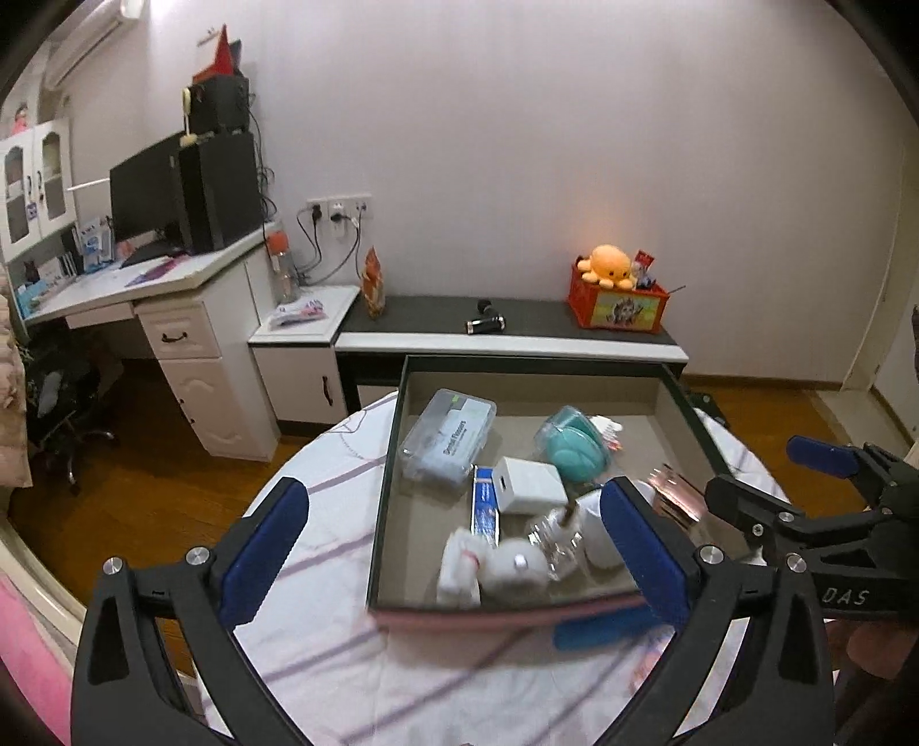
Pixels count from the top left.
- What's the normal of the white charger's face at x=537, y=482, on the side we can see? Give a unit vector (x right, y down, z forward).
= (0.35, -0.77, -0.53)
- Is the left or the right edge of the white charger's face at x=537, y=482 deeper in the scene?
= the right edge
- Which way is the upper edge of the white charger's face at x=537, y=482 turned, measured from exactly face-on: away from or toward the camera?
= away from the camera
